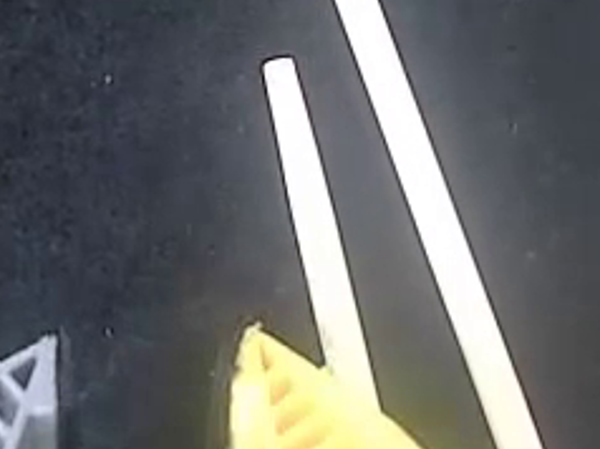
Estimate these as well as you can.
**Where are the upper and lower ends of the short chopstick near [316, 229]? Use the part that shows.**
[276, 58] and [357, 403]

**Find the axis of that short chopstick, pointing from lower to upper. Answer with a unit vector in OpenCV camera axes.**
[-0.22, -0.96, 0.16]

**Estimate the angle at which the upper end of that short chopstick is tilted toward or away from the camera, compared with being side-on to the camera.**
Away by 9°

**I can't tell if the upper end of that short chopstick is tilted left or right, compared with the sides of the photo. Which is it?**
Left

